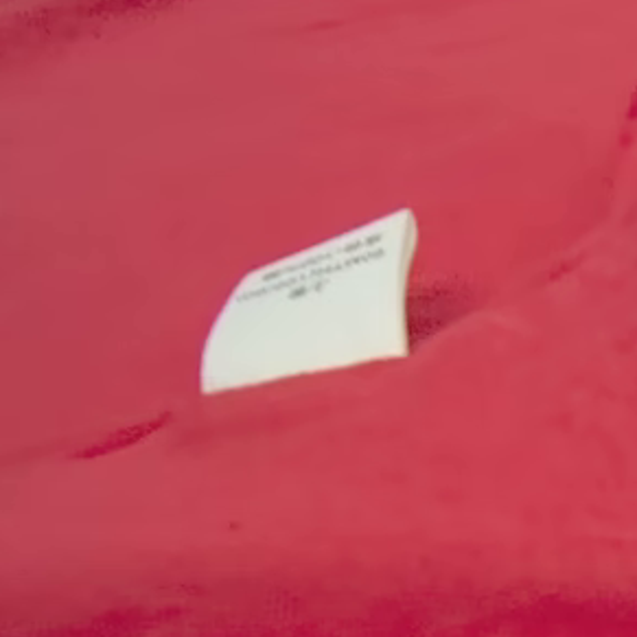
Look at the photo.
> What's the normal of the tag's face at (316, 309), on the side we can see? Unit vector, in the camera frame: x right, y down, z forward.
[-0.47, -0.69, -0.55]
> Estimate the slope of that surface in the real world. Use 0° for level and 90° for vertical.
5 degrees
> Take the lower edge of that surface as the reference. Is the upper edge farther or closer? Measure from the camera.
Farther
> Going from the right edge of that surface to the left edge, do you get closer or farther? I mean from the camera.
Farther
